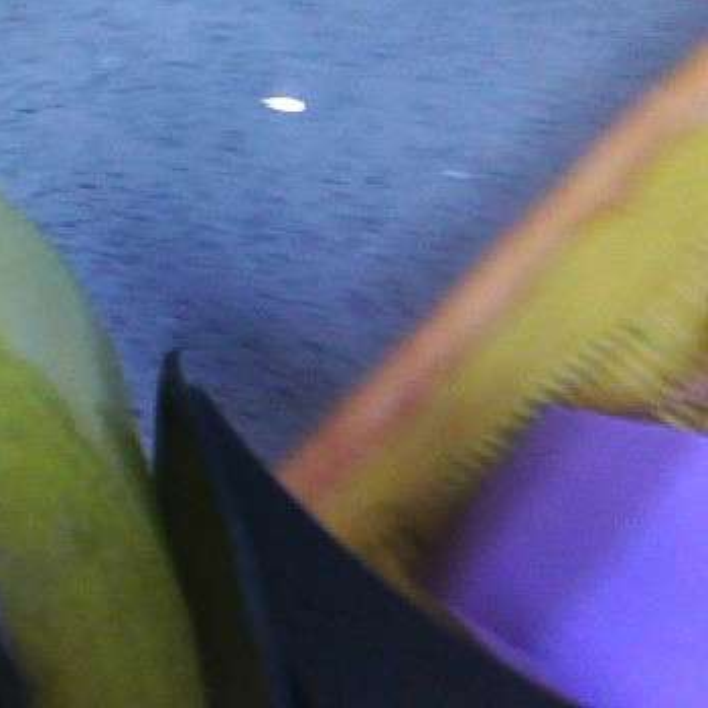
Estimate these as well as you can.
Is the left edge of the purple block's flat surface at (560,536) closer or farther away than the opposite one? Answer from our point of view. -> farther away
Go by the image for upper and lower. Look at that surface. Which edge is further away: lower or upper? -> upper
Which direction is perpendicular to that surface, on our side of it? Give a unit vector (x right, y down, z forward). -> x=-0.69, y=-0.64, z=-0.33
